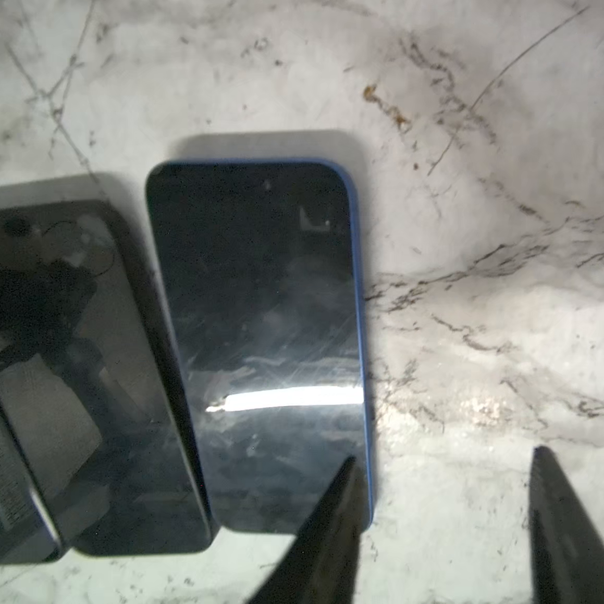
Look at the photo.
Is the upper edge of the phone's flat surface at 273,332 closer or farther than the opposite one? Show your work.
Normal (right, down, forward): x=-0.36, y=0.32, z=-0.88
Result: closer
